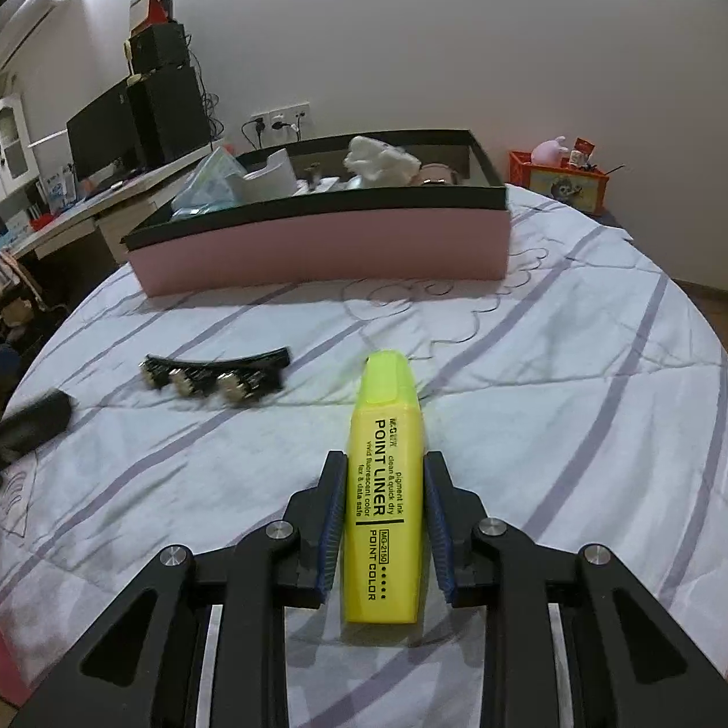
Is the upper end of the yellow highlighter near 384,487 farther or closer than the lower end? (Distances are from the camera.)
Farther

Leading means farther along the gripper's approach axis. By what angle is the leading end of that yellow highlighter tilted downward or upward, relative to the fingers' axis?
39 degrees up

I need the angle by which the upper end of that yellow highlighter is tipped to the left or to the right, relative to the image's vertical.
2 degrees right

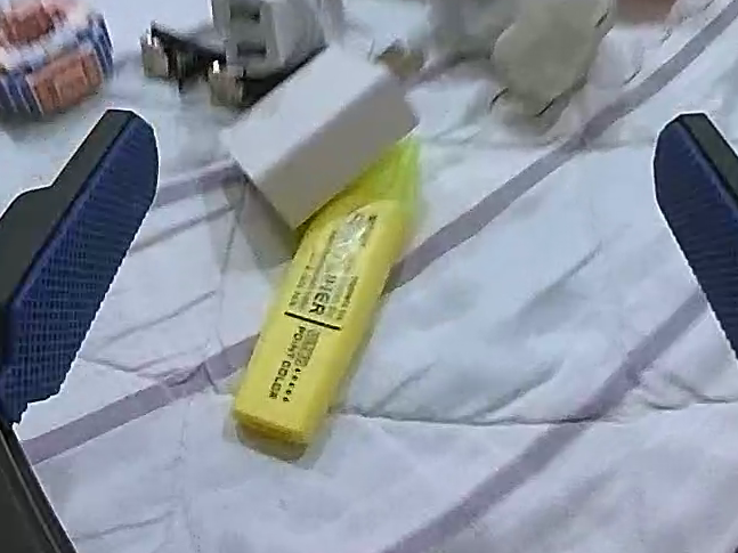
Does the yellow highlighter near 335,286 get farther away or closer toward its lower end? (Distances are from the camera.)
Closer

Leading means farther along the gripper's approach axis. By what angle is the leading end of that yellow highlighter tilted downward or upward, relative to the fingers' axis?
19 degrees up

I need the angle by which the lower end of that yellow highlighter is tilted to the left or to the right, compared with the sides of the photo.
26 degrees left

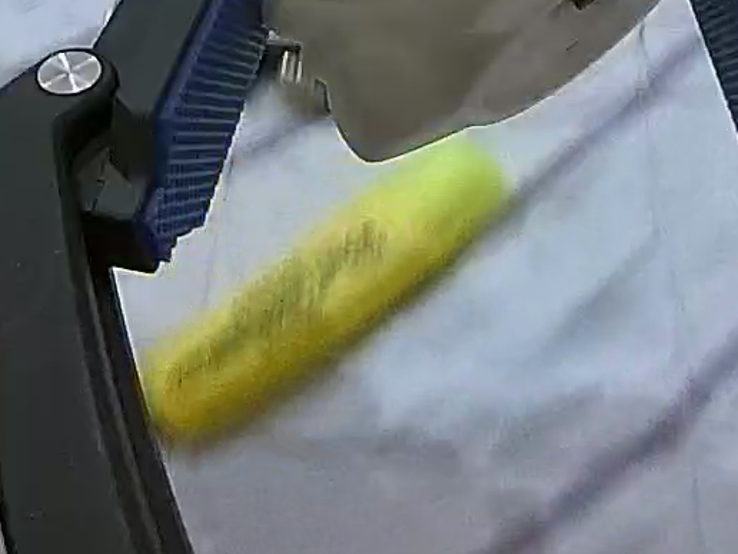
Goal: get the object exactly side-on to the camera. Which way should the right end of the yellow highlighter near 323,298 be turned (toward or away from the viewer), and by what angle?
Turn it 5 degrees toward the viewer

